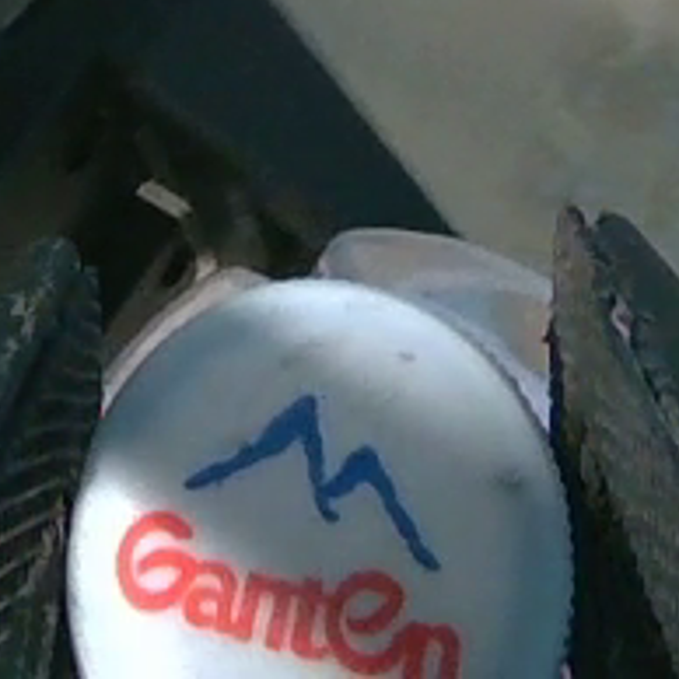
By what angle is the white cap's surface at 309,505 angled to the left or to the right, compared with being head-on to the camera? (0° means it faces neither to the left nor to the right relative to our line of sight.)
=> left by 3°
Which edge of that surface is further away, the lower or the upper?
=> upper
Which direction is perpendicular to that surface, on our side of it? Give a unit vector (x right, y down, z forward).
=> (-0.03, -0.29, -0.96)
